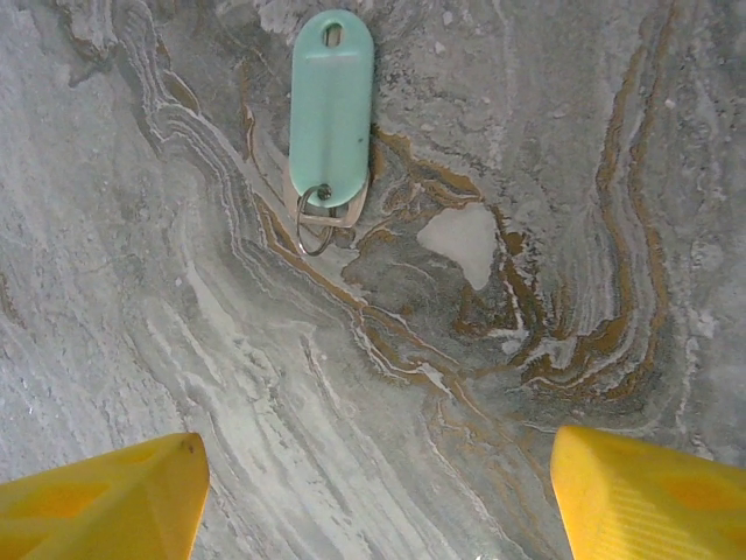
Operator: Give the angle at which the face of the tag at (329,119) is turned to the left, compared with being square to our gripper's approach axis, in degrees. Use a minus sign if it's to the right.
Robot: 20
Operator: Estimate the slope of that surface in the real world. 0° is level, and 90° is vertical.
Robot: 2°
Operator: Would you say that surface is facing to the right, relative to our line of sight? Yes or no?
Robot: No
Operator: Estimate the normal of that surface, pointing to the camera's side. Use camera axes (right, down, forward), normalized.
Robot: (-0.33, 0.11, -0.94)
